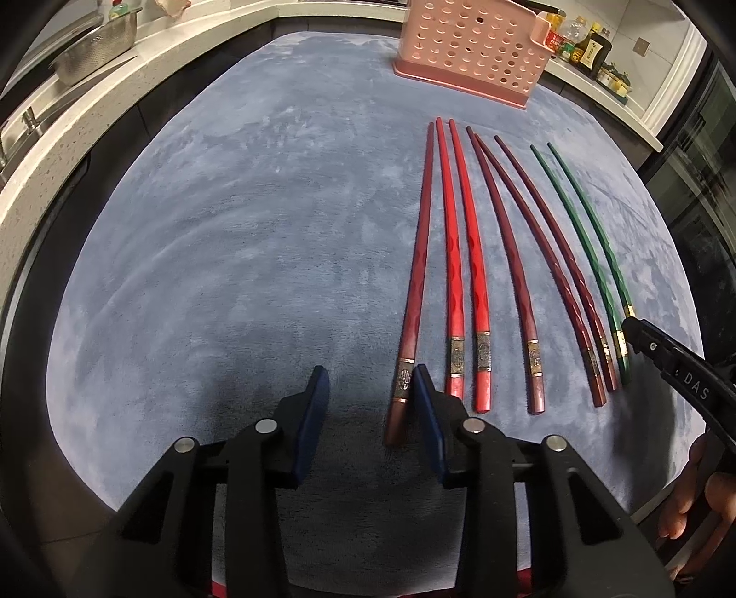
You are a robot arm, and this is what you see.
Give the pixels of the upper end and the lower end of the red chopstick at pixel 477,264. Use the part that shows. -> 450,119 and 483,412
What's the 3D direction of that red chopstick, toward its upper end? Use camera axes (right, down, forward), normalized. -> x=0.09, y=-0.91, z=0.41
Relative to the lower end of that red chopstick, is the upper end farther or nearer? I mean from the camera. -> Farther
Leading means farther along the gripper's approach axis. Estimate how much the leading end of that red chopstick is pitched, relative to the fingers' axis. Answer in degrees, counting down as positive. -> -50
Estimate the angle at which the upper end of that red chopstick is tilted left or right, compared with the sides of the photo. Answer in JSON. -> {"direction": "left", "degrees": 6}
